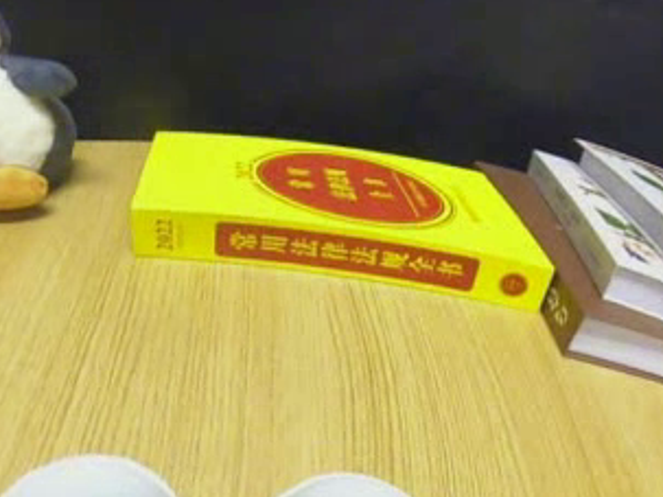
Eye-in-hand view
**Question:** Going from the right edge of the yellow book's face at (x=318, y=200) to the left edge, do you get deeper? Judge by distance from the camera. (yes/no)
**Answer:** no

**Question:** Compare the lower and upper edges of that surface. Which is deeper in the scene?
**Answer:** upper

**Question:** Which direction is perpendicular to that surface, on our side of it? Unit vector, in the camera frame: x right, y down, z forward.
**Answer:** (0.15, -0.87, -0.47)

